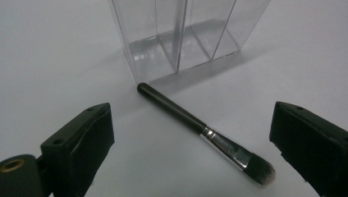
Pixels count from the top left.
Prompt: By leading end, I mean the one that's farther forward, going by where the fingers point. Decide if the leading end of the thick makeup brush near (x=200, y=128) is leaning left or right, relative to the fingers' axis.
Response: left

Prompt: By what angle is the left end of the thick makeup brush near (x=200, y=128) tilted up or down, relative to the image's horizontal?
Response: up by 35°

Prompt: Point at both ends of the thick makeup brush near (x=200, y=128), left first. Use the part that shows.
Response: (x=138, y=84) and (x=273, y=179)

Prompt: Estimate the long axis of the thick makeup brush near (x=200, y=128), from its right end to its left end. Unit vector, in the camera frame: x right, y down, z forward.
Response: [-0.81, -0.56, 0.20]

